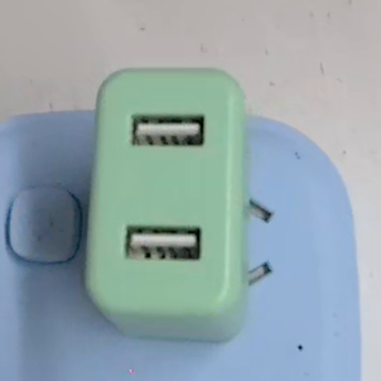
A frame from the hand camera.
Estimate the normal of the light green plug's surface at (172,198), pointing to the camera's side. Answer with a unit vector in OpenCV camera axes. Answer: [-0.07, -0.23, -0.97]
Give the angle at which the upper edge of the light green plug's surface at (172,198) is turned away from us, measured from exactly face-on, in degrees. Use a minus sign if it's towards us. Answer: 13
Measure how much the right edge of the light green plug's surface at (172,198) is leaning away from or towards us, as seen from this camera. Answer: towards us by 5°
